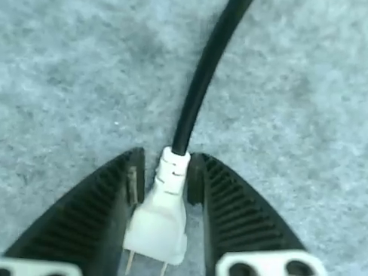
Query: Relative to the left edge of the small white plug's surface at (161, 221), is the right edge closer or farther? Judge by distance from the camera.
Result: Closer.
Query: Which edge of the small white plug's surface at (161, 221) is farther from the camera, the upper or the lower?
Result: The lower edge.
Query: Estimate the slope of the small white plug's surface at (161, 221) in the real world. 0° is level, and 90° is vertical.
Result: 9°.
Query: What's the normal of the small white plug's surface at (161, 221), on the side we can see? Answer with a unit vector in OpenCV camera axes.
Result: (-0.09, 0.41, -0.91)
